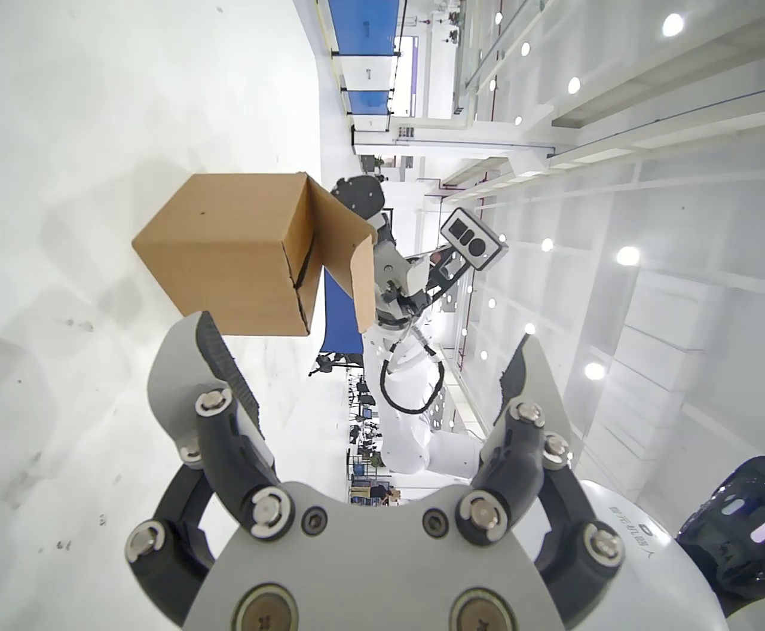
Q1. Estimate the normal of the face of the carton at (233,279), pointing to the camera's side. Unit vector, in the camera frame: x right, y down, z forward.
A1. x=0.03, y=0.75, z=-0.66

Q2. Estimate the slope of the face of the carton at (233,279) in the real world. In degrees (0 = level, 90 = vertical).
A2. 88 deg.

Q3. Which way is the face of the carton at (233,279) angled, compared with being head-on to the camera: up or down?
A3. Down.

